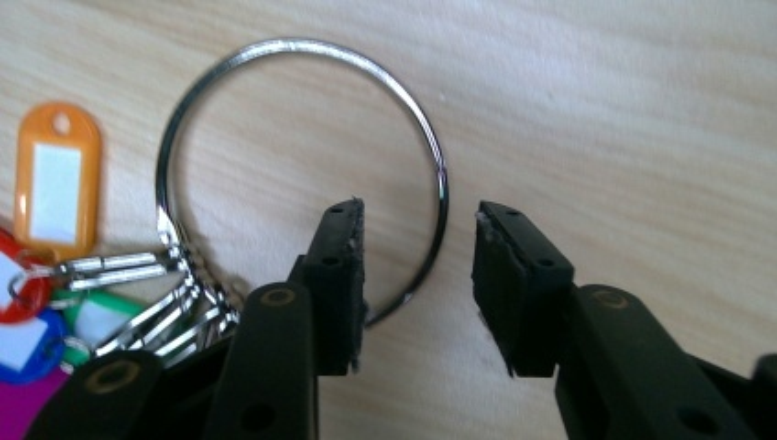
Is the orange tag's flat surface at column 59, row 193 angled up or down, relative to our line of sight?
Down
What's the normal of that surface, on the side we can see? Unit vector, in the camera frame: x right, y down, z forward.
[0.04, 0.19, -0.98]
